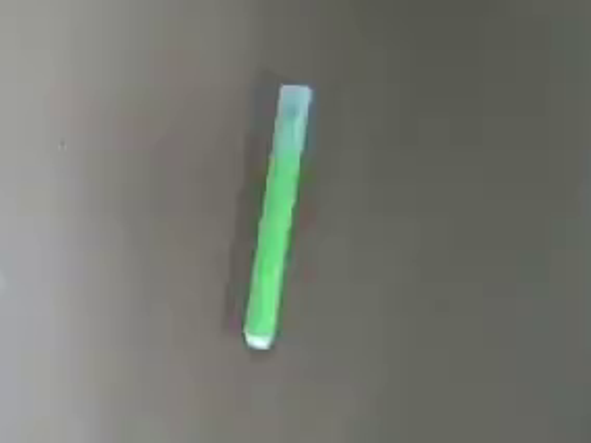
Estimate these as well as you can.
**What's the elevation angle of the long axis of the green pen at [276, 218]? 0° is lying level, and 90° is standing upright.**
5°.

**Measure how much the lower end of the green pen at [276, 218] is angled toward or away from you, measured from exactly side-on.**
0°.

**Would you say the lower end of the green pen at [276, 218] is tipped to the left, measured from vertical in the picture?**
Yes.

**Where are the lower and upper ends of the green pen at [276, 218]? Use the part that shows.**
[255, 348] and [298, 85]

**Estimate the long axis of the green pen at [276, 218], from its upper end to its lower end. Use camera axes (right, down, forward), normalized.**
(-0.15, 0.99, 0.00)

